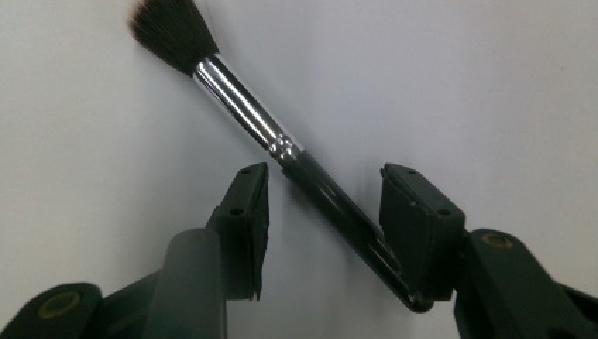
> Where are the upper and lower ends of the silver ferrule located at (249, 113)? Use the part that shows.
(199, 62) and (294, 159)
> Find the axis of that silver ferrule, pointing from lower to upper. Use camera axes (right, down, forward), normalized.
x=-0.70, y=-0.71, z=-0.03
